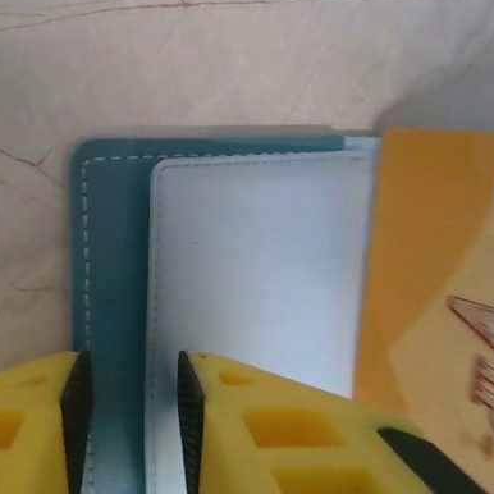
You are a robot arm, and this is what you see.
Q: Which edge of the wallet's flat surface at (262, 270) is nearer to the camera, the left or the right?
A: Left
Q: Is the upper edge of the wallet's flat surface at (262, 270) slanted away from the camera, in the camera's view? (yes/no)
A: No
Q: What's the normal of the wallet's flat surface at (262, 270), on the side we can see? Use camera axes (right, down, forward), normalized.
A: [0.52, 0.24, -0.82]
